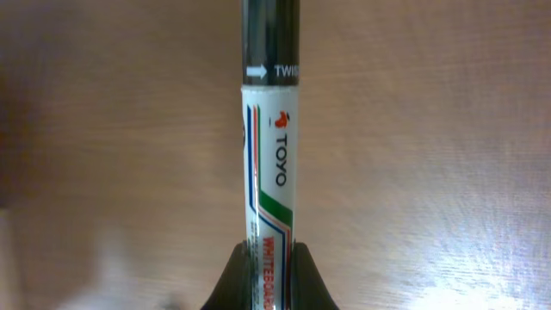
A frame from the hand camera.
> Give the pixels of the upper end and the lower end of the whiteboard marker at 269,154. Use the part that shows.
270,0 and 268,309
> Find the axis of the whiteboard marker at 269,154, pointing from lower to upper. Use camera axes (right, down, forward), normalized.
(0.01, -0.97, -0.25)
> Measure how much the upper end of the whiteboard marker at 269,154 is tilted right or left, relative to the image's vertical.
0°
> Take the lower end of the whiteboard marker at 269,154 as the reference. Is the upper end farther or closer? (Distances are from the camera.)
Closer
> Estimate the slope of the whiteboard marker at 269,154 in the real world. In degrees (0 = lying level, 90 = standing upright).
3°
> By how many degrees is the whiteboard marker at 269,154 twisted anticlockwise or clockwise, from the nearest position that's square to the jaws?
0°
